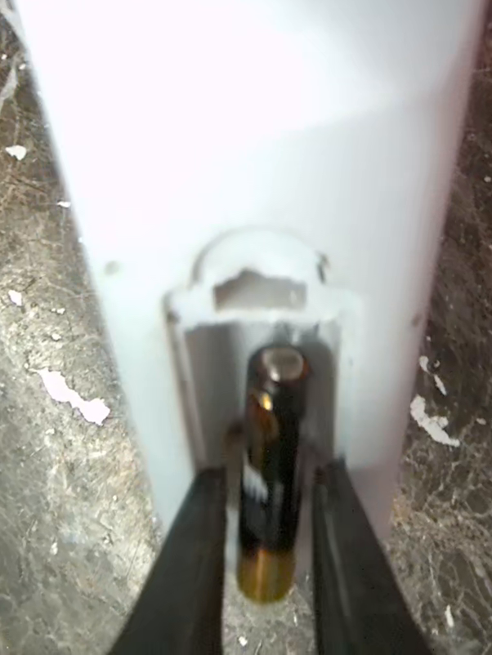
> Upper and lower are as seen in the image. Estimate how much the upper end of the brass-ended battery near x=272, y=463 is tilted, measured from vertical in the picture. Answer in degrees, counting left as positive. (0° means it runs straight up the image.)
-3
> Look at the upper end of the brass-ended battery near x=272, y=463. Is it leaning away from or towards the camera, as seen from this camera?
Towards.
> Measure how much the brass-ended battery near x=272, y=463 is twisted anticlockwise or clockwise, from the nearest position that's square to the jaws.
2° clockwise.
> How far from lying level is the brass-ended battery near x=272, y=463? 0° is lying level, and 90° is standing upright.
29°.
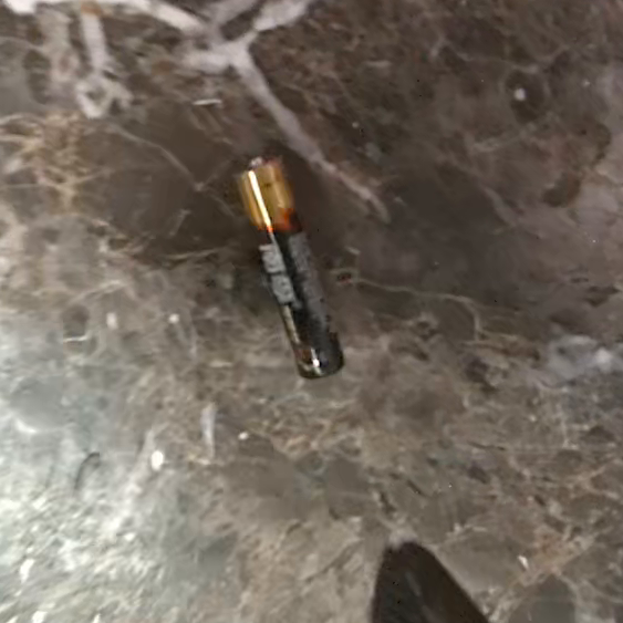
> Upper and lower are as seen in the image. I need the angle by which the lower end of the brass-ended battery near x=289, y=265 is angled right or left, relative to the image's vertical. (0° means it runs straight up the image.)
17° right.
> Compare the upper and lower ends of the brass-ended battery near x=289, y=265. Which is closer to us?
Upper.
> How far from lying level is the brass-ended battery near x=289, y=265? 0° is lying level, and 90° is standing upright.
3°.
